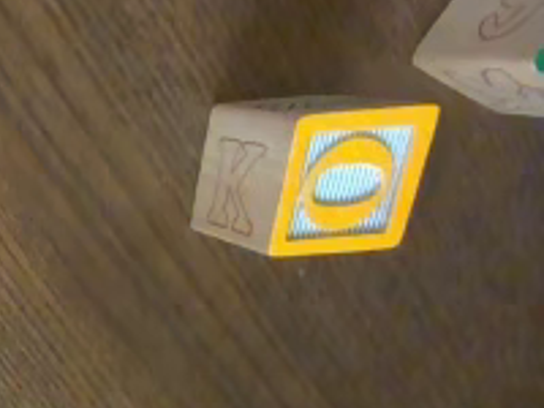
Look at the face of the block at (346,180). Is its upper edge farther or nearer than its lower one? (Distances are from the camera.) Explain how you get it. Normal (right, down, forward): (0.56, 0.20, -0.80)
Result: nearer
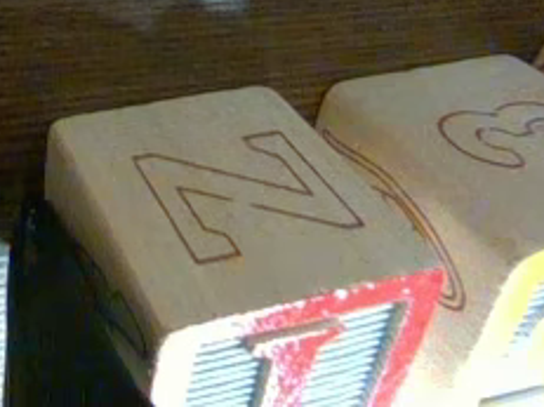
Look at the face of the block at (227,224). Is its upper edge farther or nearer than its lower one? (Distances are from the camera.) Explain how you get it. Normal (right, down, forward): (0.28, -0.68, -0.68)
Result: farther
